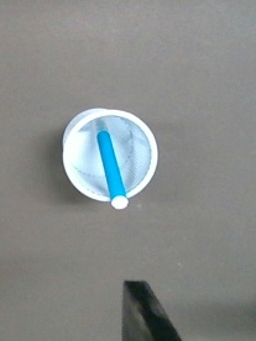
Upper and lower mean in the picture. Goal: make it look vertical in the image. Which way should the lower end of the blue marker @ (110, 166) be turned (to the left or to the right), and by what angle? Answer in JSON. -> {"turn": "left", "degrees": 14}
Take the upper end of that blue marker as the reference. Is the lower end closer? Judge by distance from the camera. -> yes
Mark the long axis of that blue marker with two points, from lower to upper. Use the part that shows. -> (121, 209) and (100, 124)
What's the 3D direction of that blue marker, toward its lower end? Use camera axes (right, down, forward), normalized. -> x=0.19, y=0.71, z=-0.68
